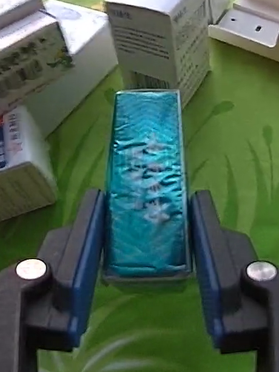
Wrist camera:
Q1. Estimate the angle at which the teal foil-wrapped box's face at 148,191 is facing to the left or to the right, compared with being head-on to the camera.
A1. 2 degrees left

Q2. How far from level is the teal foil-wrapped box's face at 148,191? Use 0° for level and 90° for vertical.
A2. 7 degrees

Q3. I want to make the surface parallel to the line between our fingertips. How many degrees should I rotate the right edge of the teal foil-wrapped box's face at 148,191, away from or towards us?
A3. turn it 2 degrees away from us

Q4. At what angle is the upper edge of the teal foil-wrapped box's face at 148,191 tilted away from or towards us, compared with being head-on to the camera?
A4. 24 degrees away

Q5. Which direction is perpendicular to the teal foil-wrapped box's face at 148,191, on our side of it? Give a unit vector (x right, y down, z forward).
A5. x=-0.06, y=-0.42, z=-0.91

